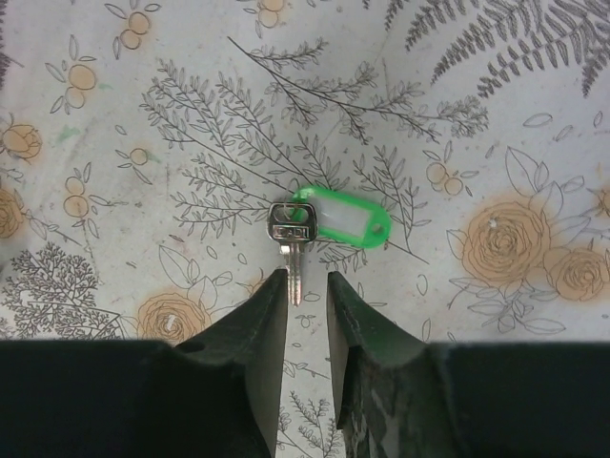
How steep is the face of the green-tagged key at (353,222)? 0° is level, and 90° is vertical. 3°.
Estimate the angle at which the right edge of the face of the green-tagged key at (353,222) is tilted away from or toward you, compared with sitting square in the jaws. Toward by 4°.
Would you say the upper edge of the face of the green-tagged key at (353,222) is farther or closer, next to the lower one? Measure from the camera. Closer.
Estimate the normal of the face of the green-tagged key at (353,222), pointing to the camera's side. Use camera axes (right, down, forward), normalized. [-0.09, 0.17, -0.98]
